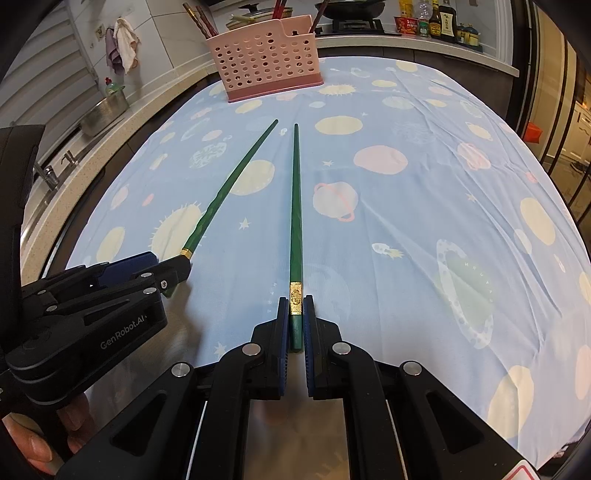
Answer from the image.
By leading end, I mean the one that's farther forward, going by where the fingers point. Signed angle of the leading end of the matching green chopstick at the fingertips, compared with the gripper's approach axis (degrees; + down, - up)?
-41
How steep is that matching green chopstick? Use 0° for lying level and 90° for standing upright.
1 degree
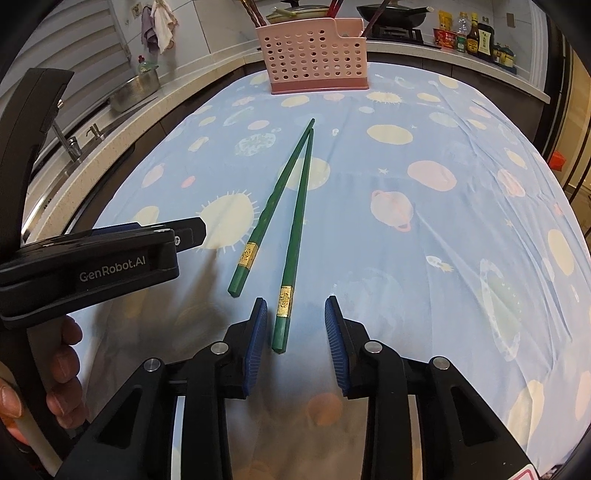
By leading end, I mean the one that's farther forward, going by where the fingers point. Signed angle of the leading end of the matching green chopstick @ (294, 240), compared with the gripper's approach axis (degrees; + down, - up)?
-41
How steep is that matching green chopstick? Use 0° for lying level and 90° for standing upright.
1 degree
